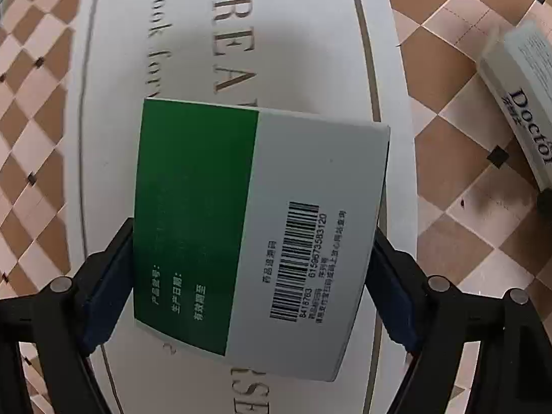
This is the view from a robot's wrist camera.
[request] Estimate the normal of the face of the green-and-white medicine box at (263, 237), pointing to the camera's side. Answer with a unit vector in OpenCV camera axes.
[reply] [-0.16, 0.15, -0.98]
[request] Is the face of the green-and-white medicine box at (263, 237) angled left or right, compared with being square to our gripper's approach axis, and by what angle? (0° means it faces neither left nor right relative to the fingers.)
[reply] Left by 16 deg.
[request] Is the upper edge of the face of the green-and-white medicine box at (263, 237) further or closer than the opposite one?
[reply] Closer.
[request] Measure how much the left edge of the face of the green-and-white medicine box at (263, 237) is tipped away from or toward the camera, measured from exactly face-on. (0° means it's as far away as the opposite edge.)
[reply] Away by 12 deg.
